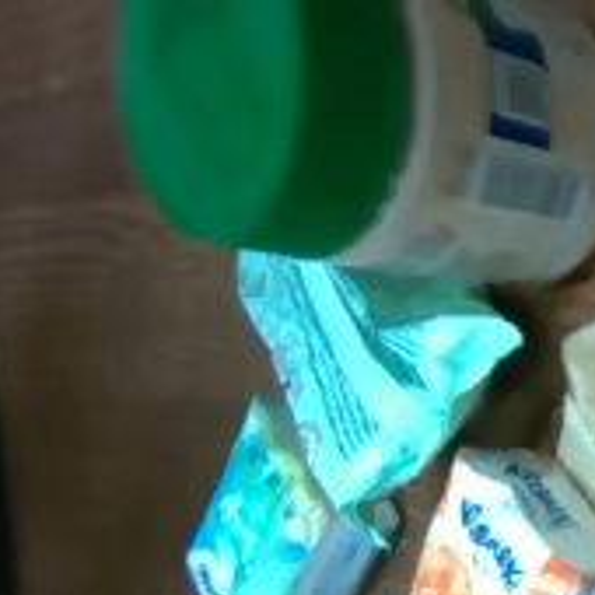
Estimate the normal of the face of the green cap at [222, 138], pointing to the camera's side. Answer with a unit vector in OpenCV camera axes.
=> [-0.86, -0.04, -0.51]
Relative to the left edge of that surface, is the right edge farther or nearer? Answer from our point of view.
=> Nearer.
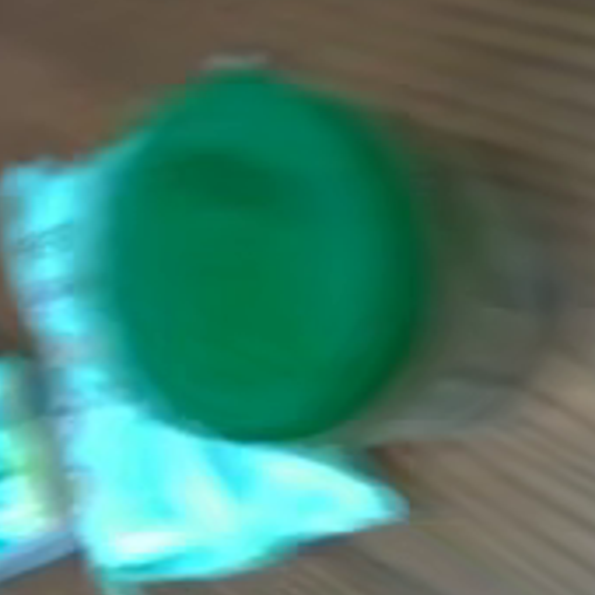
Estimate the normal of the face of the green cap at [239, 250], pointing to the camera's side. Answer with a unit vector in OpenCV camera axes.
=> [-0.57, -0.06, -0.82]
